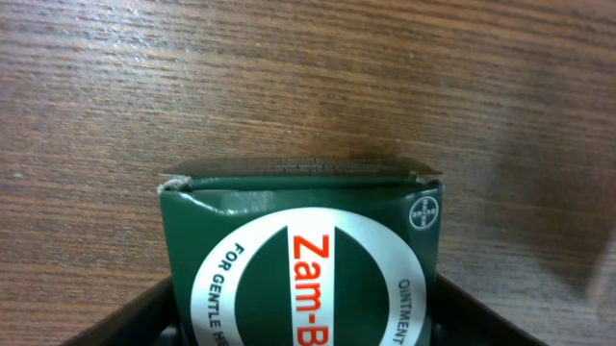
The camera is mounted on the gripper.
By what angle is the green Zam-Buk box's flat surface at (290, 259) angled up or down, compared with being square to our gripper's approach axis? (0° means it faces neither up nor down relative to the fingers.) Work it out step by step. Normal (right, down, forward): x=0.04, y=0.20, z=-0.98
Fingers: x=0.01, y=-0.44, z=0.90
Result: 14 degrees up
